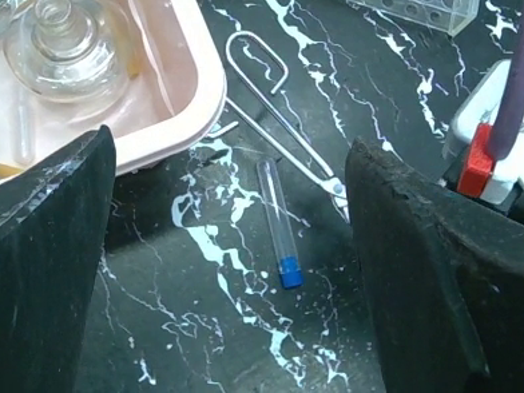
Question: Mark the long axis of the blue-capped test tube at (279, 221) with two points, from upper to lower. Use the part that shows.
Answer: (265, 158) and (293, 288)

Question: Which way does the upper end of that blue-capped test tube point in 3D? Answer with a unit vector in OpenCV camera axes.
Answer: (-0.21, -0.96, 0.17)

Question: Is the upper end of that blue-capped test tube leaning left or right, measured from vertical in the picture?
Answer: left

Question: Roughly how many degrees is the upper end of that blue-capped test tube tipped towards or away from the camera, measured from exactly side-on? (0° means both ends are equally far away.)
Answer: away by 7 degrees

